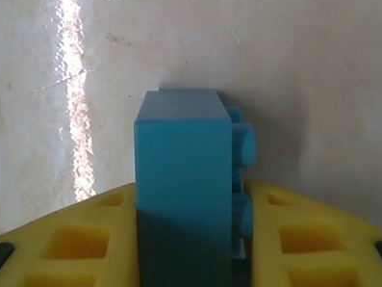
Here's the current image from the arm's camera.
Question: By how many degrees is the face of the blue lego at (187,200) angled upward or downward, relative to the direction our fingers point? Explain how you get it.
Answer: Normal (right, down, forward): x=-0.10, y=0.31, z=-0.95
Fingers: x=-0.02, y=-0.62, z=0.79
Result: upward by 20°

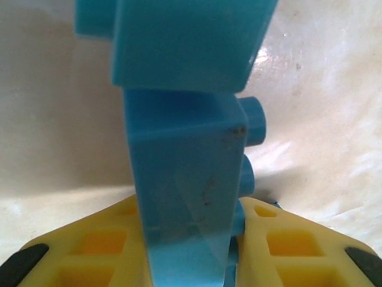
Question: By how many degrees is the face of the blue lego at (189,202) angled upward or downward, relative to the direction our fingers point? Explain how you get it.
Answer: Normal (right, down, forward): x=0.17, y=0.69, z=-0.71
Fingers: x=0.02, y=-0.56, z=0.83
Result: downward by 10°

